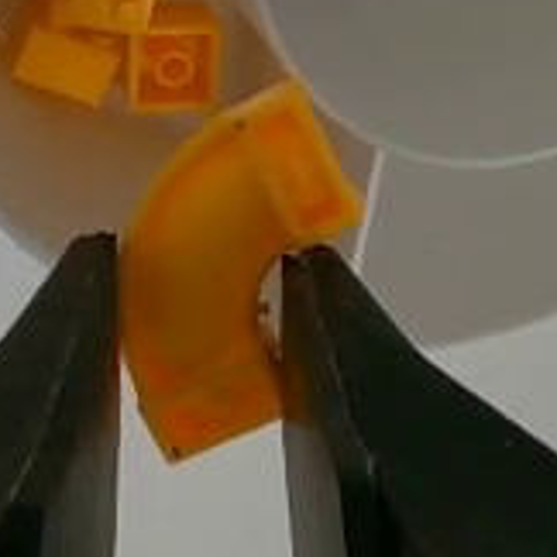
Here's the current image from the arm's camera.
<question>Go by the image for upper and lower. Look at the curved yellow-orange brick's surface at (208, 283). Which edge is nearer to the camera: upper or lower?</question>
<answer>the upper edge</answer>
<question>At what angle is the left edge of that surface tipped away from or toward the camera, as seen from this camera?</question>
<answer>away from the camera by 7°</answer>
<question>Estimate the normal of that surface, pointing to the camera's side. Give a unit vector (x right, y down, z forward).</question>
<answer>x=-0.06, y=0.25, z=-0.97</answer>
